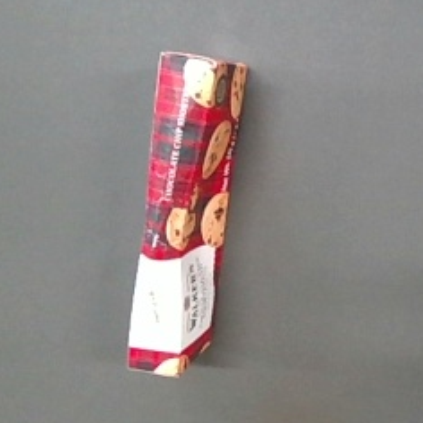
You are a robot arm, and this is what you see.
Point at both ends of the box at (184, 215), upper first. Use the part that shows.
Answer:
(204, 56) and (164, 374)
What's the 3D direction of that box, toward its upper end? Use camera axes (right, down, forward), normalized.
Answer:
[0.13, -0.97, -0.22]
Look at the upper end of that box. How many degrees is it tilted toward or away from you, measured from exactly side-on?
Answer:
toward by 14 degrees
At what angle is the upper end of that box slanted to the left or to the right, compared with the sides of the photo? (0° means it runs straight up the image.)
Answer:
right by 7 degrees
